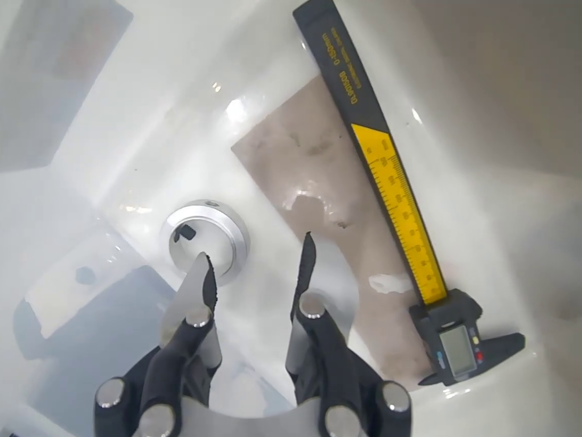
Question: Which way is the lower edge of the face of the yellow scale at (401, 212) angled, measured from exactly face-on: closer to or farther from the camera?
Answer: farther from the camera

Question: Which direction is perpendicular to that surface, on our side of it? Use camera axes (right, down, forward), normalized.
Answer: [0.07, 0.24, -0.97]

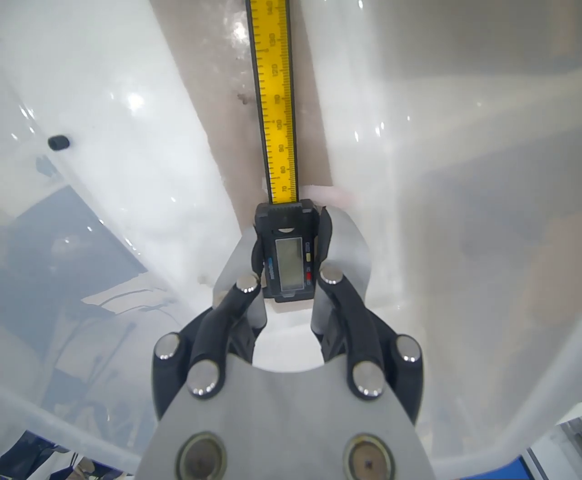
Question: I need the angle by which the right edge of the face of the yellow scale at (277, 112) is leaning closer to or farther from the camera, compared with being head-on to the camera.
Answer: farther from the camera by 4 deg

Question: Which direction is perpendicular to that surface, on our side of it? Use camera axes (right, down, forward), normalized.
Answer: [0.12, 0.57, -0.81]

